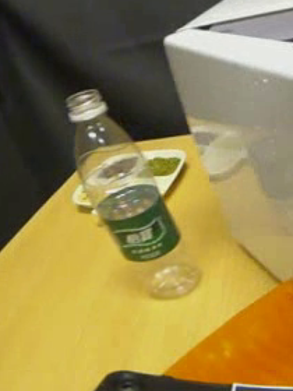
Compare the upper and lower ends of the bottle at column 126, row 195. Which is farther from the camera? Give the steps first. Ends: upper column 81, row 91; lower column 182, row 295
Axis, lower to upper (right, down, forward): x=-0.36, y=-0.87, z=-0.34
Result: Lower
